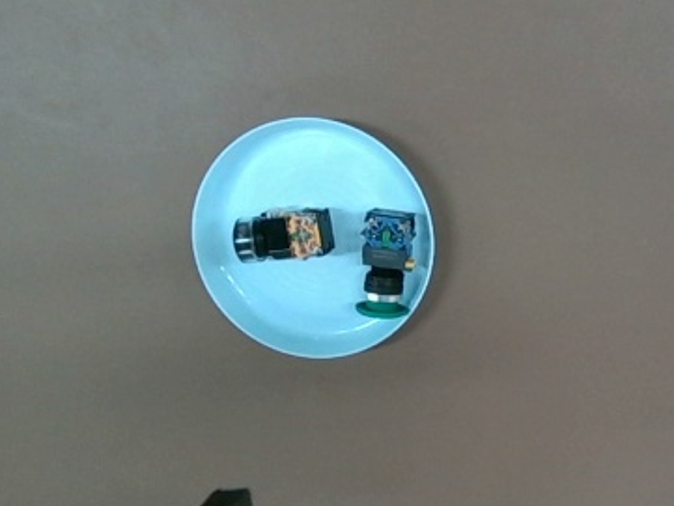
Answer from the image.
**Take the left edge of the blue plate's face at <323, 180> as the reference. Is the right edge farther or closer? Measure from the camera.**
Closer

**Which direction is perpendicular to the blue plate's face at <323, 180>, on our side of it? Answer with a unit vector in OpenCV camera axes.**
(-0.29, 0.21, -0.93)

